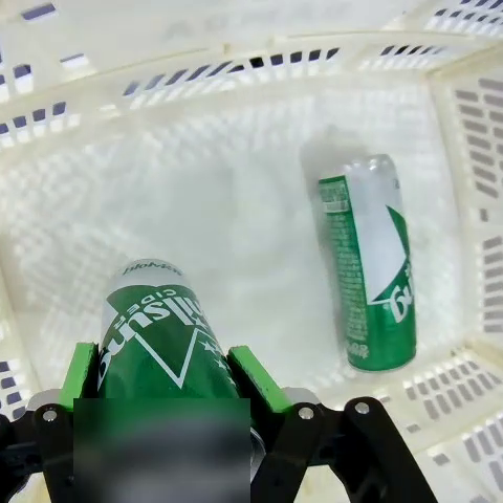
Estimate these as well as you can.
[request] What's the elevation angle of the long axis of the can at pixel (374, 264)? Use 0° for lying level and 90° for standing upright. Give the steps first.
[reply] Ends: upper (355, 158); lower (382, 370)
Axis, lower to upper (right, down, forward): x=-0.20, y=-0.97, z=-0.15
Up: x=0.20, y=0.13, z=-0.97
Result: 1 deg
